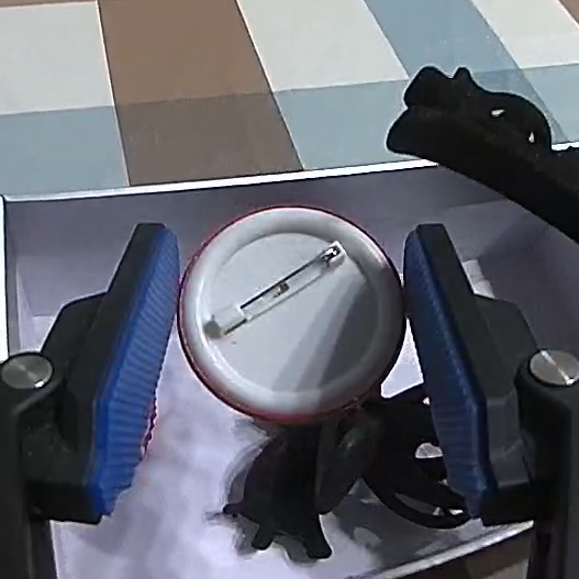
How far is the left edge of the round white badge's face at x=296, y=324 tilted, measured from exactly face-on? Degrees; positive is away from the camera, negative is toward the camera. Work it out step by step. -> Normal (right, down, forward): (0.03, -0.28, -0.96)
Result: -2
